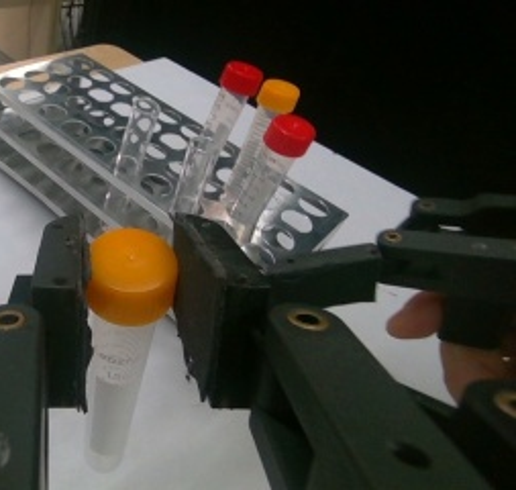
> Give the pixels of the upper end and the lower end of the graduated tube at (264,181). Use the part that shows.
(300,117) and (231,239)
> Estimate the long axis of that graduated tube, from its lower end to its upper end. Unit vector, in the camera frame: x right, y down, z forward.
x=0.39, y=-0.65, z=-0.66
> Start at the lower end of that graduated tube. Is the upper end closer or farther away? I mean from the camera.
closer
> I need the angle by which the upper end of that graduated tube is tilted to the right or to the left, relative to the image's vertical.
29 degrees right
